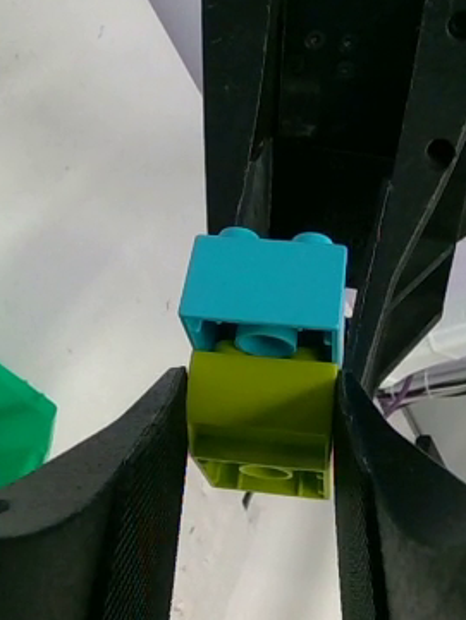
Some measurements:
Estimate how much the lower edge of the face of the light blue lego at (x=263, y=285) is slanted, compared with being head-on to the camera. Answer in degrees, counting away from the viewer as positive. -27
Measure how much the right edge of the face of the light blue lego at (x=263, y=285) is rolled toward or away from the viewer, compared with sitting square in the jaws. toward the viewer by 3°
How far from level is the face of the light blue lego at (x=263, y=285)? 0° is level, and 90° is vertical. 62°
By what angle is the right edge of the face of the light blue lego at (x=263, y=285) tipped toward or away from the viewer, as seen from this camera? toward the viewer by 5°
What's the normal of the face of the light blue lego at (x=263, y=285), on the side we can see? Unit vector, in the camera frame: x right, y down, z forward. [-0.12, -0.42, -0.90]
